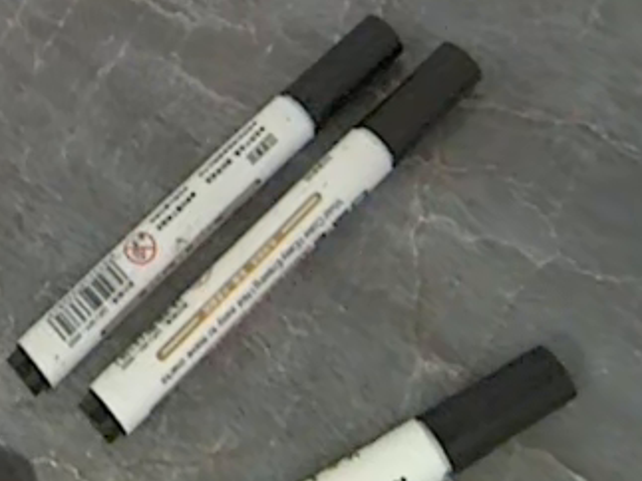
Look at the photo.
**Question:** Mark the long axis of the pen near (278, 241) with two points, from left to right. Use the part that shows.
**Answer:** (93, 425) and (466, 53)

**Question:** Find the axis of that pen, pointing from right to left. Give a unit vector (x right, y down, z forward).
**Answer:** [-0.69, 0.67, -0.26]

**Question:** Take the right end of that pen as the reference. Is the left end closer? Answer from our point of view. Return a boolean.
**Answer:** True

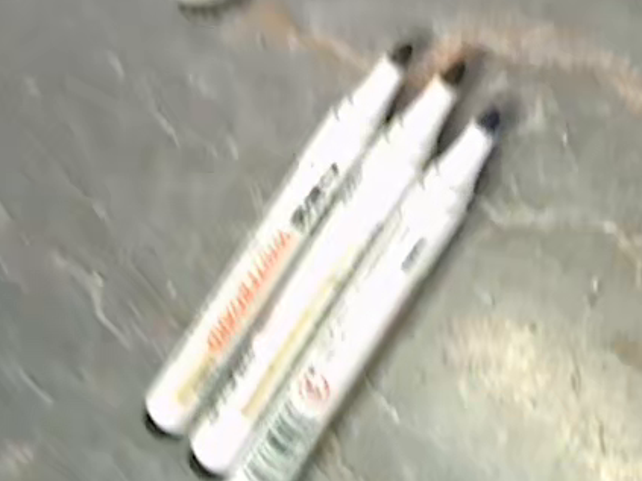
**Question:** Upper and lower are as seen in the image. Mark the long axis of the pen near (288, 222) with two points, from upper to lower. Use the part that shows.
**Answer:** (405, 40) and (155, 431)

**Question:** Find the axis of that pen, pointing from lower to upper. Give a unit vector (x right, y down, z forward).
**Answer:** [0.49, -0.72, -0.48]

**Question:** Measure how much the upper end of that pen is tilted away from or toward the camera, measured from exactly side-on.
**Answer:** 30 degrees toward.

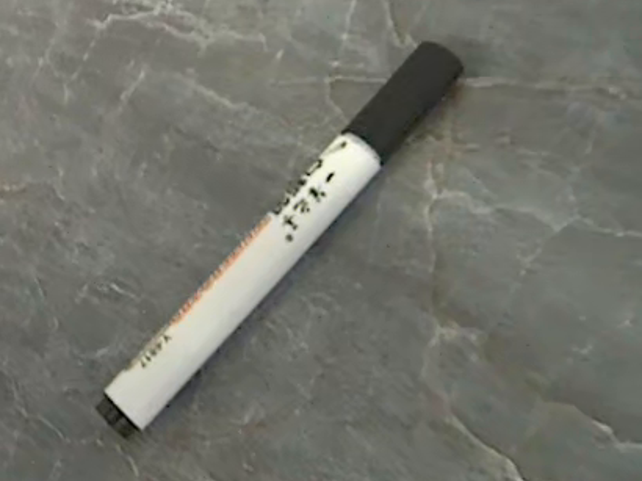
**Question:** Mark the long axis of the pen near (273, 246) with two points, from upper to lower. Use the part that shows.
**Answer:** (449, 50) and (112, 427)

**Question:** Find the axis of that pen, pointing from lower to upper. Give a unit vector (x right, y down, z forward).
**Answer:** [0.65, -0.74, 0.18]

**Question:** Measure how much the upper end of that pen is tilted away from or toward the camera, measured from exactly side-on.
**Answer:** 9 degrees away.

